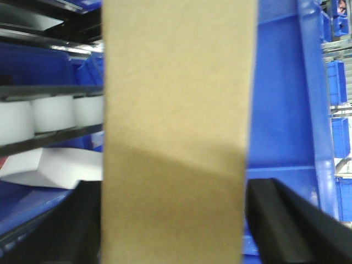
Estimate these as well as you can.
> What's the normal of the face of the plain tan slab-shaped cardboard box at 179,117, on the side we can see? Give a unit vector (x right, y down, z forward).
x=-0.11, y=0.08, z=-0.99
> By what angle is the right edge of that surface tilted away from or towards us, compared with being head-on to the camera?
towards by 5°
